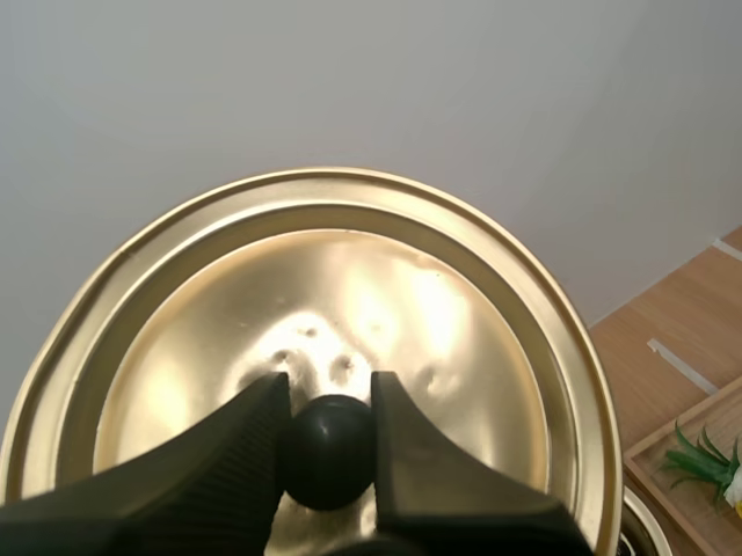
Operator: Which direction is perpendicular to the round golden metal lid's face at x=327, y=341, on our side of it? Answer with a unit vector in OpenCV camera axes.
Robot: [0.02, -0.24, -0.97]
